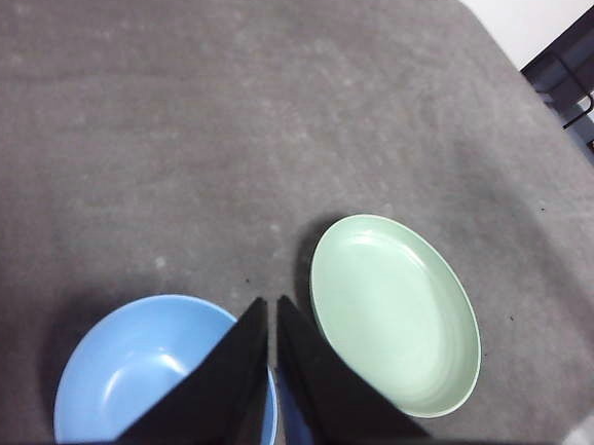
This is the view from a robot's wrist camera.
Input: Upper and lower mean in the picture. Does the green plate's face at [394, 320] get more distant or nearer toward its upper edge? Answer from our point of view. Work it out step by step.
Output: Normal (right, down, forward): (0.51, -0.45, -0.73)
Result: More distant
